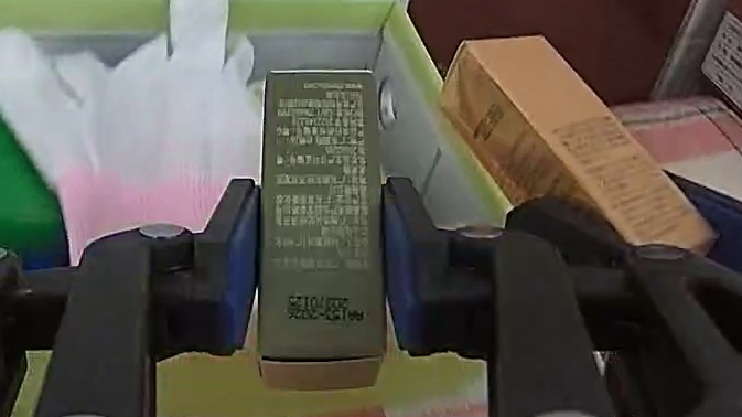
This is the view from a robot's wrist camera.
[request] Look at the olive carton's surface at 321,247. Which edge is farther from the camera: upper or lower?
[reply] Upper
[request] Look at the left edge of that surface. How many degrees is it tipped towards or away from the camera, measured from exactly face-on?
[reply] Towards by 2 degrees
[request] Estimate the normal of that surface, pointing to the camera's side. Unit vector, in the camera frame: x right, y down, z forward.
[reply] x=0.09, y=-0.43, z=-0.90
